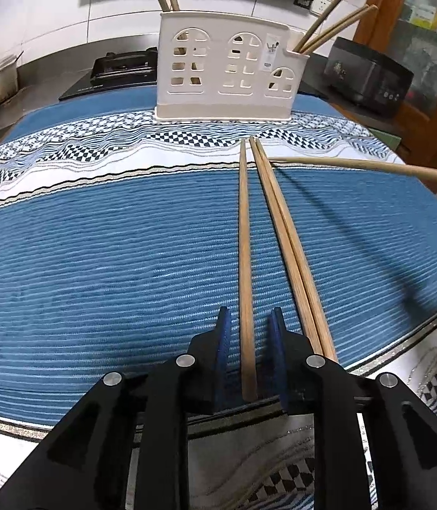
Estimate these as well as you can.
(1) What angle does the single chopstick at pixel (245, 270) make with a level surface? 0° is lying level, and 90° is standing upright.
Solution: 0°.
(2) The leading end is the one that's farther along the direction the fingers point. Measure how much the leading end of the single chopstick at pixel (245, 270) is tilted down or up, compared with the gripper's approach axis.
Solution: Up by 39°.
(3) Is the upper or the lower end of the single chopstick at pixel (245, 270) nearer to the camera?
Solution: The lower end.
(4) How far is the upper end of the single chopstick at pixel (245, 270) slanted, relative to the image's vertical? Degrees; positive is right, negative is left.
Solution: -1
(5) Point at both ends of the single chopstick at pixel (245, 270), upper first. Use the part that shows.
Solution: (242, 139) and (248, 400)
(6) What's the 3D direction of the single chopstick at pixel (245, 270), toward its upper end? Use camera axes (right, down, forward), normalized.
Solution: (0.04, -0.81, 0.58)
